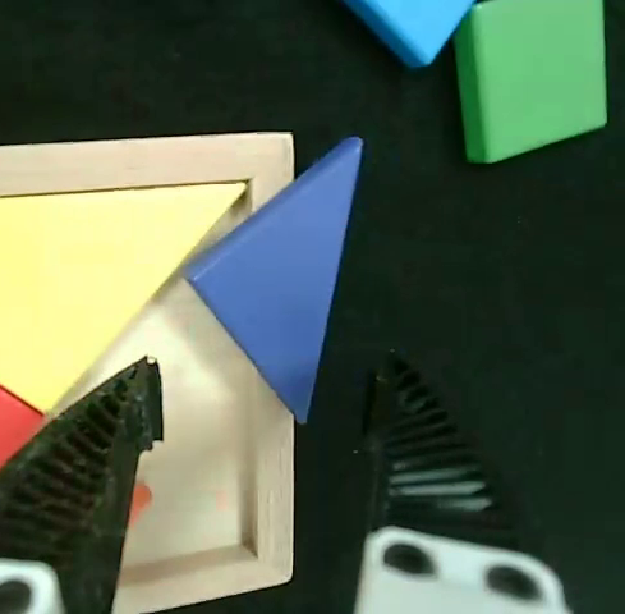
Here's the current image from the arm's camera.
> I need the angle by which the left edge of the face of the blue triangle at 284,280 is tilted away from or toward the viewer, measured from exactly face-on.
25 degrees toward.
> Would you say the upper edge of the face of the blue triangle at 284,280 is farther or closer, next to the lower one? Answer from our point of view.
Closer.
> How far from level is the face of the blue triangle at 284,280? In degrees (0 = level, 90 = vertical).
3 degrees.
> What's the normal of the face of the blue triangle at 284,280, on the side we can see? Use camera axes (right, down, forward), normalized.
(0.44, 0.29, -0.85)
